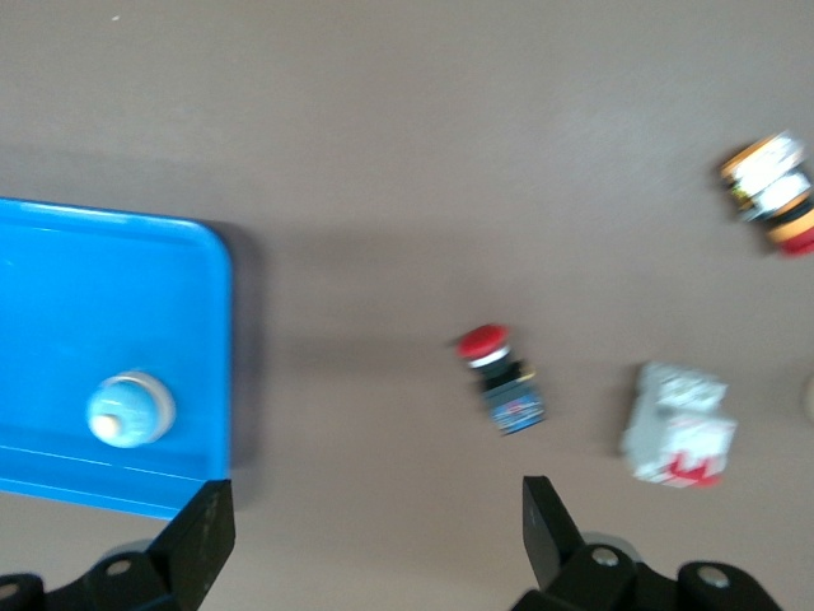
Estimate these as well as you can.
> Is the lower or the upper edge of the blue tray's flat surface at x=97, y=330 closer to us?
the upper edge
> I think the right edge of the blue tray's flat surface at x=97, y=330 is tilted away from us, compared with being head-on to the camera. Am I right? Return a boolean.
false
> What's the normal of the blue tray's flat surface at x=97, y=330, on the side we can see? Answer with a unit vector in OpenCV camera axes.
x=-0.14, y=0.22, z=-0.96
